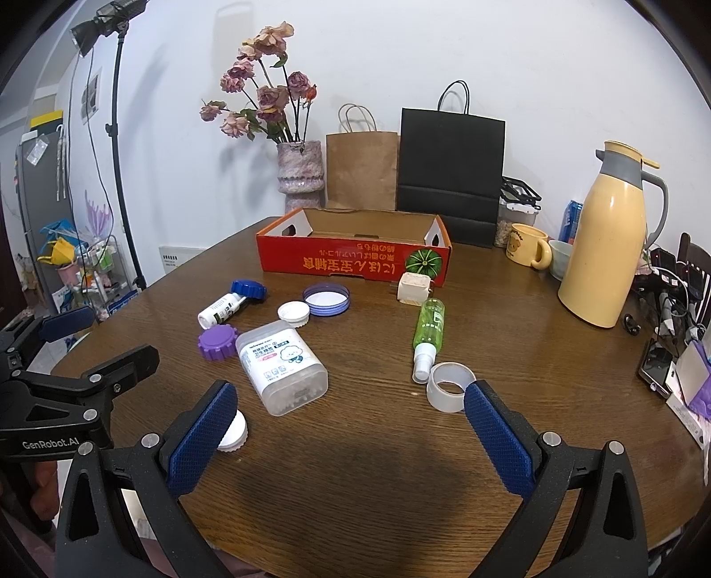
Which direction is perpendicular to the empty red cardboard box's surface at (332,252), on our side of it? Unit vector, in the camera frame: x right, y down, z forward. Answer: [-0.18, 0.52, -0.83]
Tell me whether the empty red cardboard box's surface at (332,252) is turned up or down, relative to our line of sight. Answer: Down
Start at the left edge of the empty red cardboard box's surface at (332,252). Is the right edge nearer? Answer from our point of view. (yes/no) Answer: Yes
